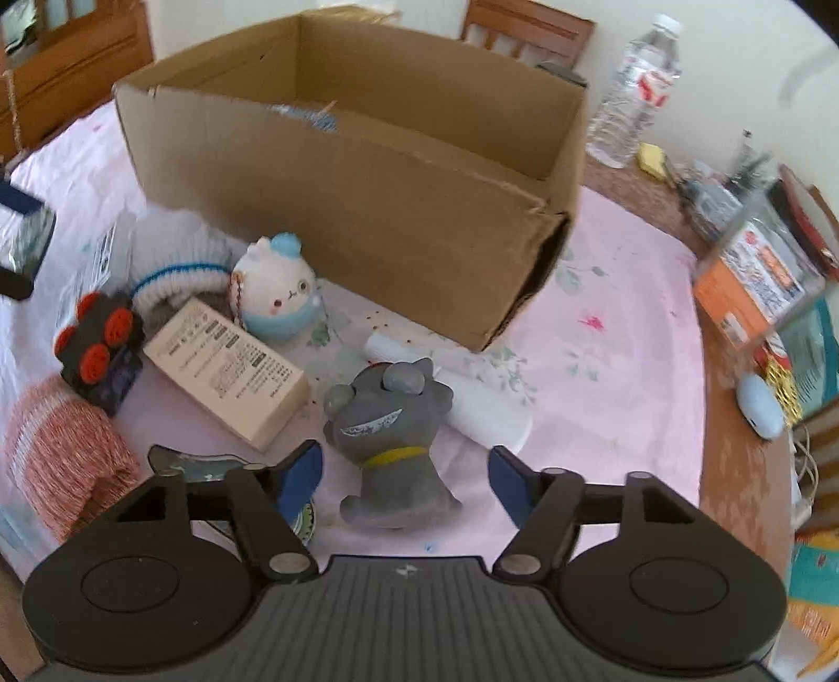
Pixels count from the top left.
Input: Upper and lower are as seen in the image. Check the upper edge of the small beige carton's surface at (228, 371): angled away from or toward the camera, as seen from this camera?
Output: away
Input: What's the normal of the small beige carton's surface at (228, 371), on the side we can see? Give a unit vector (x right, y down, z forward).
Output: [0.17, -0.51, -0.84]
